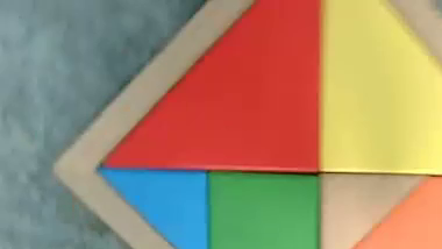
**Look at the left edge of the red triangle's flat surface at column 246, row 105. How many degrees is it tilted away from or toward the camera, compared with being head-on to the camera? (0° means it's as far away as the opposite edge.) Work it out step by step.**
Normal (right, down, forward): (-0.26, -0.10, -0.96)
Result: 13° away.

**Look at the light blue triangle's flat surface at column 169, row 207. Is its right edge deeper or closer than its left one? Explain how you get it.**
Normal (right, down, forward): (-0.26, -0.05, -0.96)
Result: Closer.

